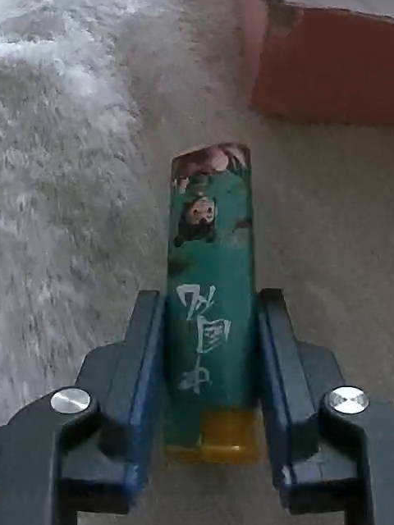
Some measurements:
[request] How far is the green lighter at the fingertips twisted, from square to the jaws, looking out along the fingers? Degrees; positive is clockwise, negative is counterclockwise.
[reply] 1
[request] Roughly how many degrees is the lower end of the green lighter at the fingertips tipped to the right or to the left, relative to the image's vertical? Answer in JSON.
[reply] {"direction": "none", "degrees": 0}
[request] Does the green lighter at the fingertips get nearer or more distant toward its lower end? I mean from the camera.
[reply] Nearer
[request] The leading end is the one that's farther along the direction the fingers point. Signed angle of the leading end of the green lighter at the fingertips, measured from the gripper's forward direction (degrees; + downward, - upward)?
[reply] -47
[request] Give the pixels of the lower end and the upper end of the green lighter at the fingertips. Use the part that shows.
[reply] (211, 463) and (213, 142)
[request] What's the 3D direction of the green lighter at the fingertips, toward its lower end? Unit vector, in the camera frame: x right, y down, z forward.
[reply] x=-0.02, y=0.95, z=-0.31
